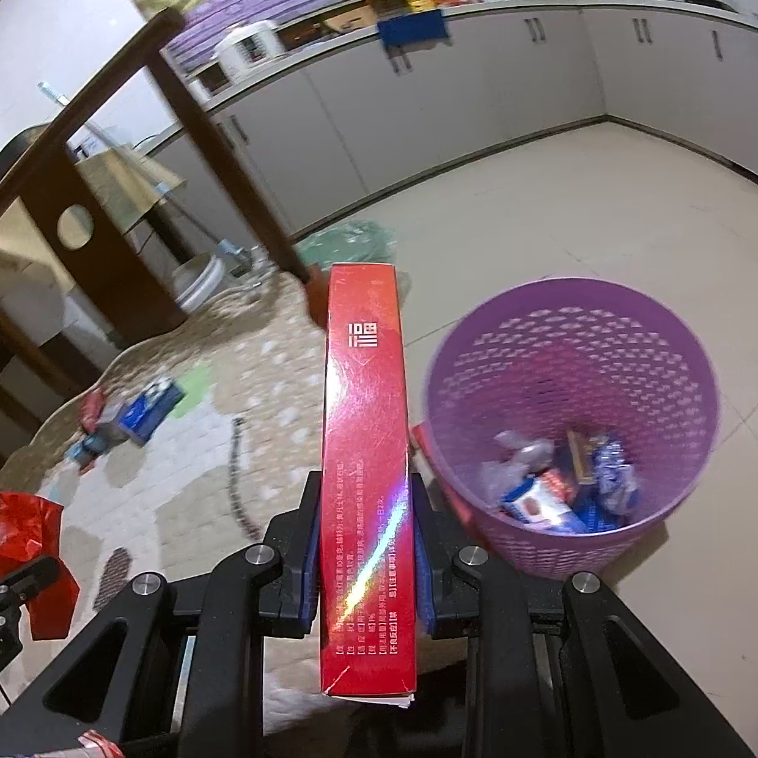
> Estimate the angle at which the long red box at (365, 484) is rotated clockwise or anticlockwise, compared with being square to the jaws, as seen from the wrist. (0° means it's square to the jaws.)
Anticlockwise by 1°
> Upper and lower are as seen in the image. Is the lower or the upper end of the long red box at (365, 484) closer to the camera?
Lower
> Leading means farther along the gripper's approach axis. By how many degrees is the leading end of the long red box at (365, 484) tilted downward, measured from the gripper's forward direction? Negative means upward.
-50
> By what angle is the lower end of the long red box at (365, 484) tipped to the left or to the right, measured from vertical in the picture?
Right by 1°
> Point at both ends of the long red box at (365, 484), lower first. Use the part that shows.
(369, 701) and (360, 262)
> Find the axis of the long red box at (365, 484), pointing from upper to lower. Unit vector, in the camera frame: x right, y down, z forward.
[0.04, 0.90, -0.44]
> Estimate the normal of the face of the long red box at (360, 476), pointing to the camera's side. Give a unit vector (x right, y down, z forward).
[0.03, -0.44, -0.90]
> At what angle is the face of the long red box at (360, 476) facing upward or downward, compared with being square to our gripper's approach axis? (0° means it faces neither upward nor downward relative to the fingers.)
Up by 40°
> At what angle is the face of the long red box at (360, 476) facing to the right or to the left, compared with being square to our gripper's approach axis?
Left by 2°
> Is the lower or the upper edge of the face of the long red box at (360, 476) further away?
Upper
